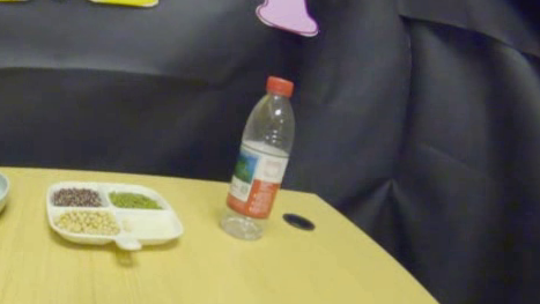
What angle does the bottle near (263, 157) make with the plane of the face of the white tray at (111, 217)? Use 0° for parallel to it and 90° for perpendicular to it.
84 deg
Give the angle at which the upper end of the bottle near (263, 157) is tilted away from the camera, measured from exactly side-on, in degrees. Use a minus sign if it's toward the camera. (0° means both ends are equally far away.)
-7
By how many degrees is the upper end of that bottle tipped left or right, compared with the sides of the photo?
right by 16 deg
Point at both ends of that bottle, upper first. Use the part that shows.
(281, 78) and (235, 236)
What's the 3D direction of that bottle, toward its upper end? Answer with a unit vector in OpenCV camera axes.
(0.29, -0.95, -0.09)
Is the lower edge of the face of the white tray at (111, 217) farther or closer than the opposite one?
closer
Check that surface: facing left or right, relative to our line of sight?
right
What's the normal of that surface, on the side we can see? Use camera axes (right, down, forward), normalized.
(0.28, -0.94, -0.19)
